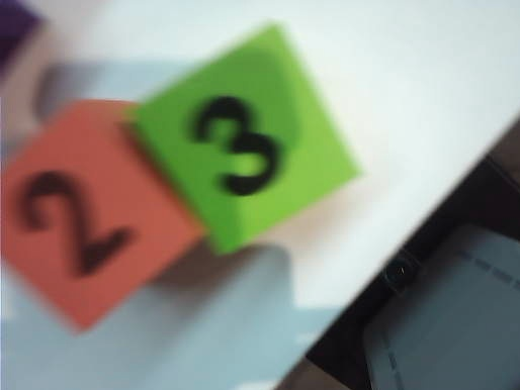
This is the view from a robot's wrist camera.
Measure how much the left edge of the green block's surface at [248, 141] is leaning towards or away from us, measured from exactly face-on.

3° away

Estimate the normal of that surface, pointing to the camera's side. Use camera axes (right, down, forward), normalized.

(-0.03, 0.15, -0.99)

